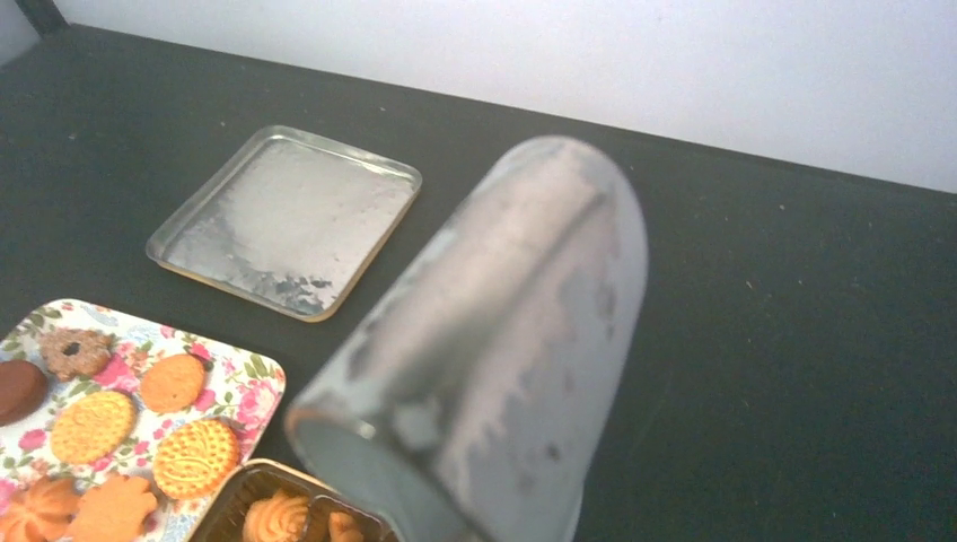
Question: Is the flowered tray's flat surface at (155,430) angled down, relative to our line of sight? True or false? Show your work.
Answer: Normal (right, down, forward): (0.02, -0.61, -0.79)
Result: False

